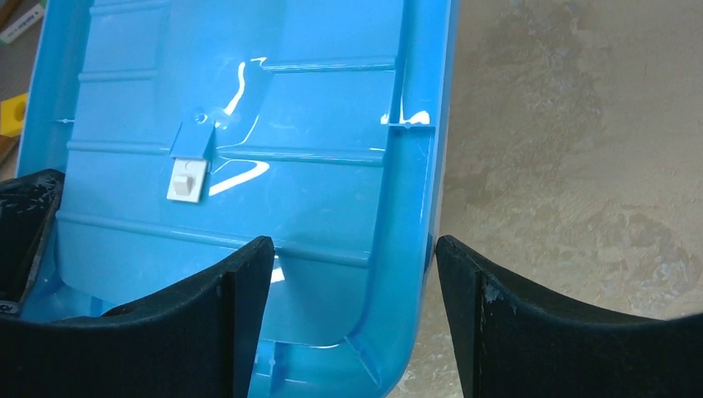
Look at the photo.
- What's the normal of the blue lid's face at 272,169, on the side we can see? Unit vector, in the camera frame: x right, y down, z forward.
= [-0.32, -0.10, -0.94]
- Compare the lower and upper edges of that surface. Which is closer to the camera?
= Lower
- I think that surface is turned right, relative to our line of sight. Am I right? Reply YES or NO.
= NO
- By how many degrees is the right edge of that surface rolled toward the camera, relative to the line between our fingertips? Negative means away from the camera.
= 17
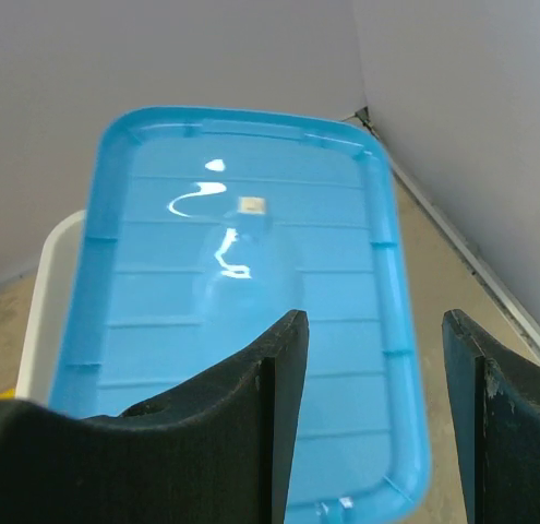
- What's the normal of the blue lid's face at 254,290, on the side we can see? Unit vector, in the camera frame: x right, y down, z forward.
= [-0.04, -0.44, -0.90]
